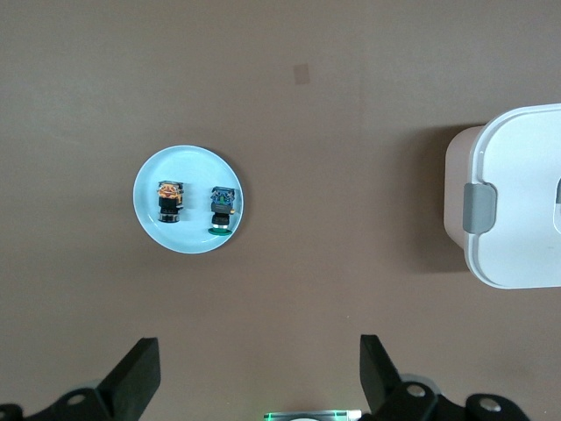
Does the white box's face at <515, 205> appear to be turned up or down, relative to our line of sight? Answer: Down.
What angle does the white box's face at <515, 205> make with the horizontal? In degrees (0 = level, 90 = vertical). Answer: 0 deg.
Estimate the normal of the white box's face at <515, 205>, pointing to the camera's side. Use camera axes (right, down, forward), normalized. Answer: [-0.04, 0.22, -0.98]
